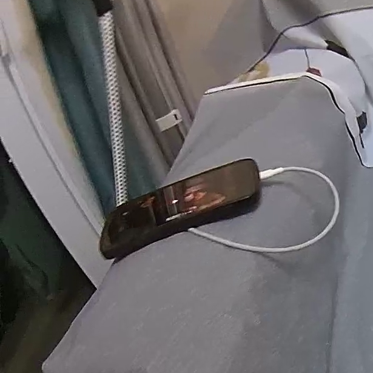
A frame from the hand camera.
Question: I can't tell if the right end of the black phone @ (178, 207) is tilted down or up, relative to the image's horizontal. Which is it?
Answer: up

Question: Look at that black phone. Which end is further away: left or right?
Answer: the left end

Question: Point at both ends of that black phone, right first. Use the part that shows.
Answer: (261, 178) and (97, 242)

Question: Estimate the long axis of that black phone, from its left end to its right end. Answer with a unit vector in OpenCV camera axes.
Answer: [0.93, -0.29, -0.20]

